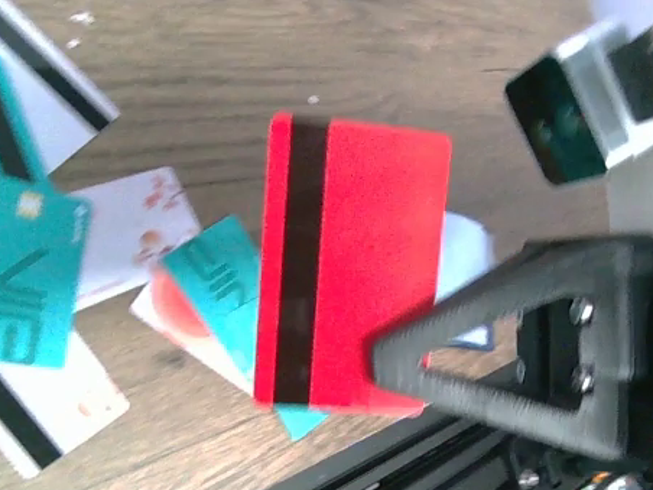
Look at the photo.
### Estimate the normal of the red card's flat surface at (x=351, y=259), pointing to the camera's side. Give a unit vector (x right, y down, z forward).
x=0.09, y=-0.03, z=-1.00

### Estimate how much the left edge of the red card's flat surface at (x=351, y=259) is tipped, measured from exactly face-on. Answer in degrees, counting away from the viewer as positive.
-8

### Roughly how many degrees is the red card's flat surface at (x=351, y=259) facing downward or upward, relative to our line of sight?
0 deg

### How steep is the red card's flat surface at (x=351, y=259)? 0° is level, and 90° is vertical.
32 deg

